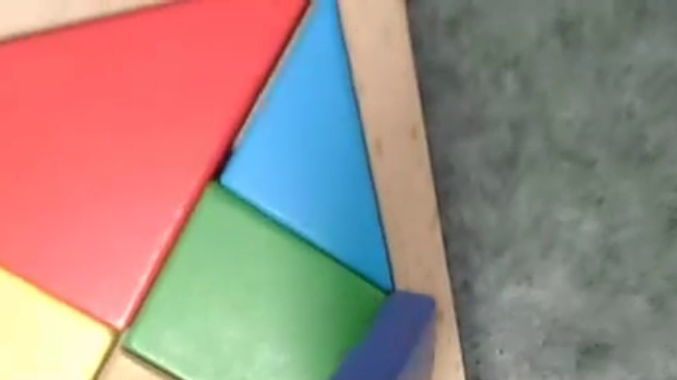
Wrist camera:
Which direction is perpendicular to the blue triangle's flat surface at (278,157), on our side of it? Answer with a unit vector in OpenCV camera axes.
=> [-0.08, 0.25, -0.97]
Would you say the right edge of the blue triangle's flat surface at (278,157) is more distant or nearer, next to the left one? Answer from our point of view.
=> nearer
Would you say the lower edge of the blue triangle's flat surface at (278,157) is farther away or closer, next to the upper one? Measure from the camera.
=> farther away
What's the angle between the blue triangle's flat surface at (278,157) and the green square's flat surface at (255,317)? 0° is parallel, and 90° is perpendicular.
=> 6 deg
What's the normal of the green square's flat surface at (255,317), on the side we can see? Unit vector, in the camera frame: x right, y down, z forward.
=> [-0.06, 0.16, -0.99]
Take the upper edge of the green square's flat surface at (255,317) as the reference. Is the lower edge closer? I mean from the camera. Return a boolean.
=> false
